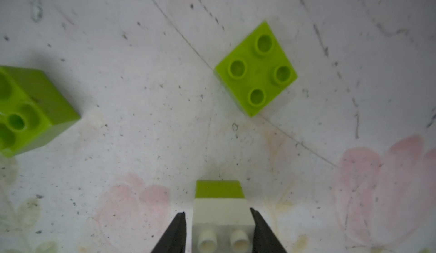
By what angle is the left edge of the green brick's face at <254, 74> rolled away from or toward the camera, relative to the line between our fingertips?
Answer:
Toward by 5°
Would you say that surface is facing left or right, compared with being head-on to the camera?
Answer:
Right
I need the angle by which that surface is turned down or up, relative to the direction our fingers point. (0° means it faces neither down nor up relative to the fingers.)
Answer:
Up by 12°
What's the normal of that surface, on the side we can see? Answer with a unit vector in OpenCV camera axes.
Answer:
x=0.09, y=0.20, z=-0.98
